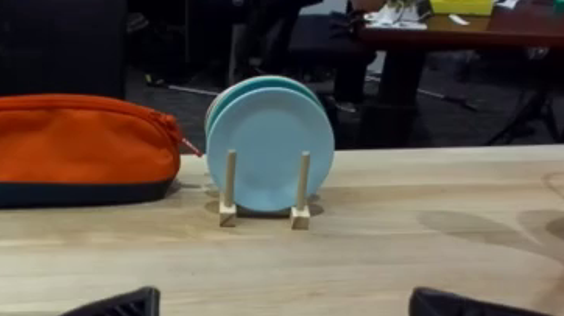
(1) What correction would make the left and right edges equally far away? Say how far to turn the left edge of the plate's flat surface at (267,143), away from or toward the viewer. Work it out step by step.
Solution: Normal (right, down, forward): (0.10, 0.29, -0.95)
Result: turn it away from the viewer by 5 deg
